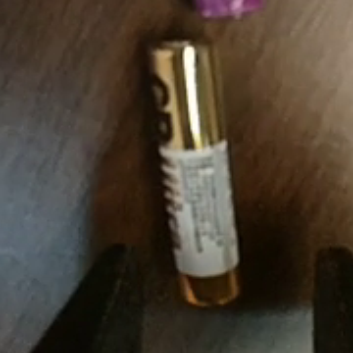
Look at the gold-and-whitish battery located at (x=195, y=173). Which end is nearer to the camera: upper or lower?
upper
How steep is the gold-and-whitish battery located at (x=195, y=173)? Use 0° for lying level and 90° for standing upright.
1°
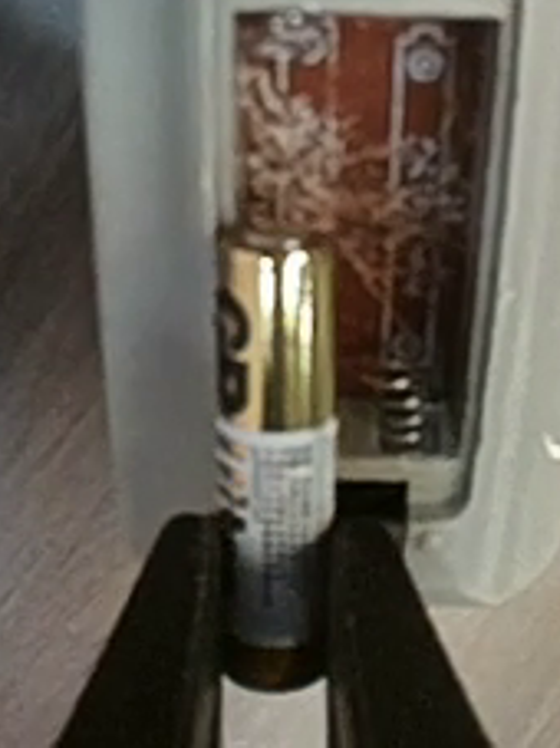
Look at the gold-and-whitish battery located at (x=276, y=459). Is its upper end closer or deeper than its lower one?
closer
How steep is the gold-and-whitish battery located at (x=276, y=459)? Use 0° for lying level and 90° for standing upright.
7°
